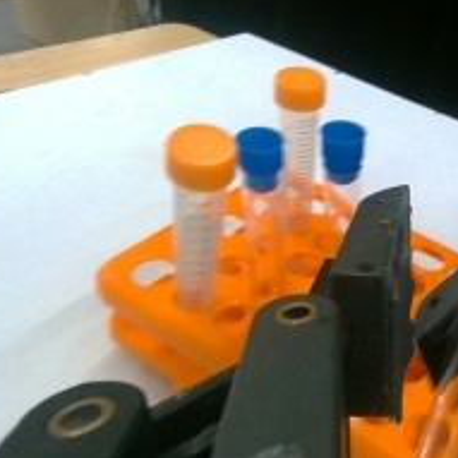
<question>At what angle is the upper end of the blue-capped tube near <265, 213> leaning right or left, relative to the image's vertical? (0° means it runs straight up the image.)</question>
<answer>3° left</answer>
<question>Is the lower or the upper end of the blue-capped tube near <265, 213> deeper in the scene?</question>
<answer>lower</answer>
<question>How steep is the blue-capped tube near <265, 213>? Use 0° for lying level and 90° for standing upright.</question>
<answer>70°</answer>
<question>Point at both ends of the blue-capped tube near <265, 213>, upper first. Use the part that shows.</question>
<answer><260, 128> and <270, 297></answer>
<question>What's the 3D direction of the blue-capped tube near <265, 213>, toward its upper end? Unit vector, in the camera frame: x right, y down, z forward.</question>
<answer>(-0.09, -0.52, -0.85)</answer>
